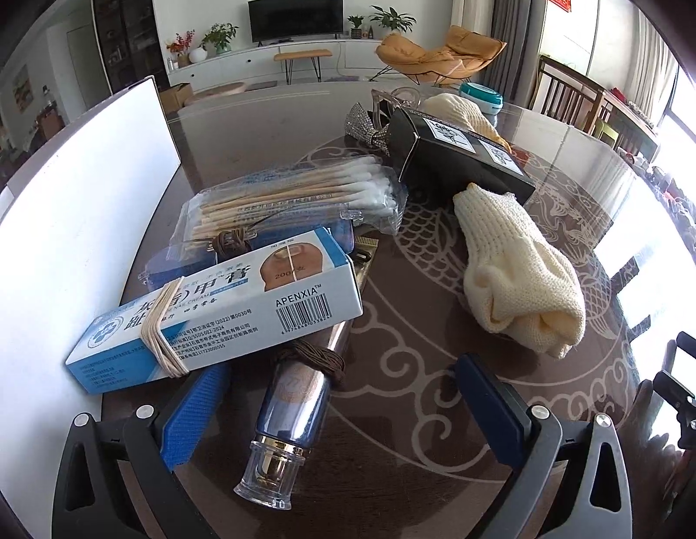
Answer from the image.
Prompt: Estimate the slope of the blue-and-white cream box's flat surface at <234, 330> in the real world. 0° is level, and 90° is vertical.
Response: 55 deg

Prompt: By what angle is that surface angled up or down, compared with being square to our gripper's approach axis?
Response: down by 4 deg

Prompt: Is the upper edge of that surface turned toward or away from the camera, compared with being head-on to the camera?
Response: toward the camera

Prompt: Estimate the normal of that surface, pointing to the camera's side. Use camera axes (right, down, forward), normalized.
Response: x=0.24, y=0.30, z=-0.92

